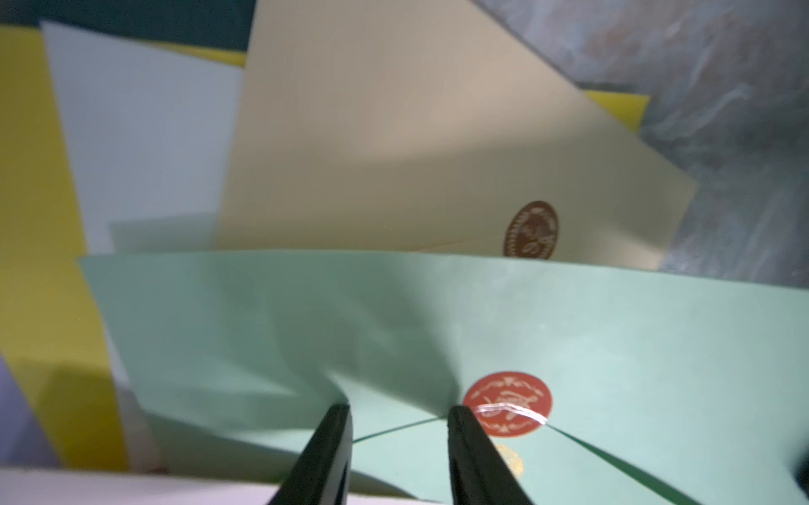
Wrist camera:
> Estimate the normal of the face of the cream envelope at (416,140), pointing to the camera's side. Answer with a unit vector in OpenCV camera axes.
x=0.39, y=0.32, z=-0.86
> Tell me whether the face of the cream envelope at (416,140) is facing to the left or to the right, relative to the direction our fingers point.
right
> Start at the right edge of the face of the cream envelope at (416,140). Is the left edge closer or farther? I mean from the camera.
closer
